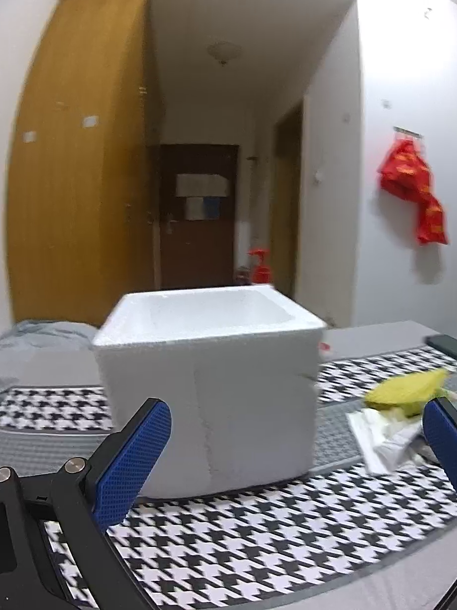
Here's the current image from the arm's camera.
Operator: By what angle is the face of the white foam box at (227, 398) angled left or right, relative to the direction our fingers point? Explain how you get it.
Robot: Normal (right, down, forward): [0.18, 0.24, -0.95]
Fingers: [0.20, -0.25, 0.95]
Result: right by 22°
